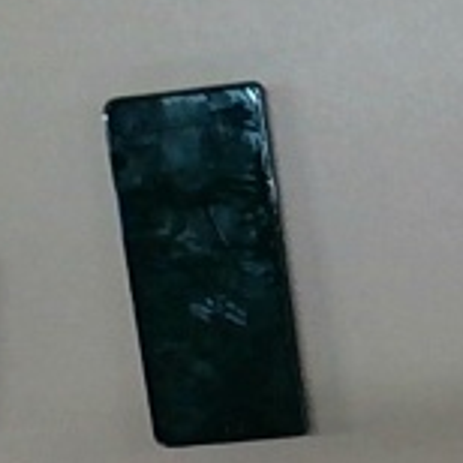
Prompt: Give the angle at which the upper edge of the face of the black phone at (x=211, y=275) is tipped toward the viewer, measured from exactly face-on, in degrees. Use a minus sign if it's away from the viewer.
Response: 8

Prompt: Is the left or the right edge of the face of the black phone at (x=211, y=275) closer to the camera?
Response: Right

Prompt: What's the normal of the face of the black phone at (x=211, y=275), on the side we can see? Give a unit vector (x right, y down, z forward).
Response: (-0.23, 0.10, -0.97)

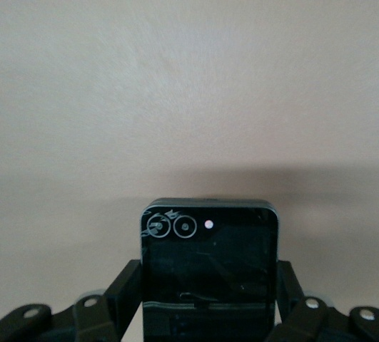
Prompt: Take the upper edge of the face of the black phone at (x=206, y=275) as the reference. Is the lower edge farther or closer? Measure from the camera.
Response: Farther

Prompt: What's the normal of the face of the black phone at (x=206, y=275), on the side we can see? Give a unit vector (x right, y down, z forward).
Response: (-0.11, 0.09, -0.99)

